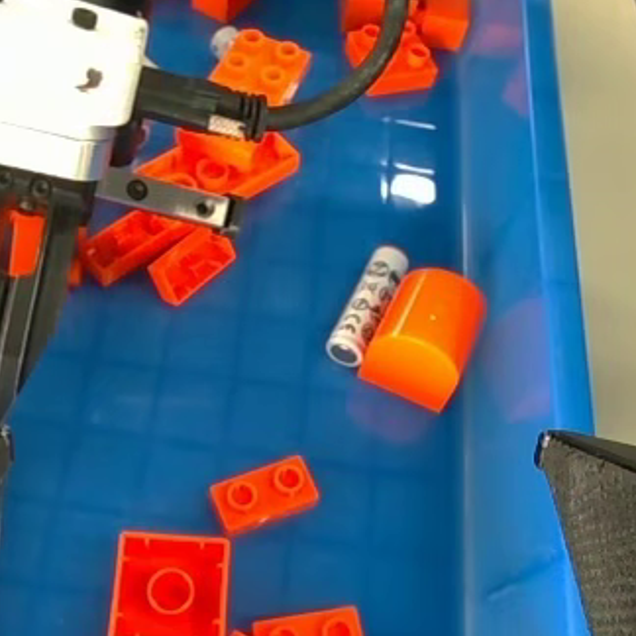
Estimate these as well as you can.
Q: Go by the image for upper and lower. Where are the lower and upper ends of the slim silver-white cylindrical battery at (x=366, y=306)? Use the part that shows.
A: (x=336, y=362) and (x=397, y=249)
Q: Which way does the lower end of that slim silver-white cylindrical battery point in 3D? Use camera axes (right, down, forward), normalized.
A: x=-0.41, y=0.73, z=-0.54
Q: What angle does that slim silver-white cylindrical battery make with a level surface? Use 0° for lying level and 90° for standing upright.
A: 0°.
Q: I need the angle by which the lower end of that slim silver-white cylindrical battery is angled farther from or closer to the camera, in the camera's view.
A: Closer by 35°.
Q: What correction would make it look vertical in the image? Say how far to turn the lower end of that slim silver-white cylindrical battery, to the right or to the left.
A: Turn it right by 28°.
